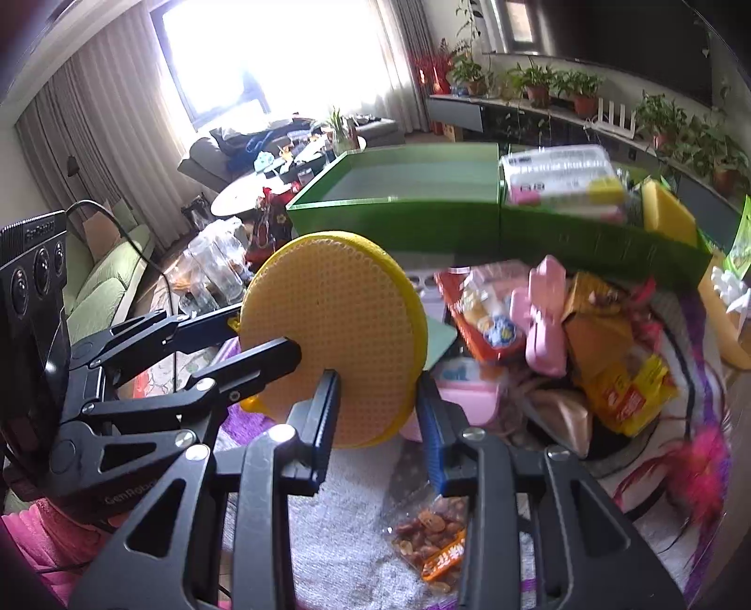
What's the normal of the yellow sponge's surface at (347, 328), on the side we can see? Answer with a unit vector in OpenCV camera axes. [-0.36, 0.05, -0.93]
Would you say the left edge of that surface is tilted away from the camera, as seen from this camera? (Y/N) Y
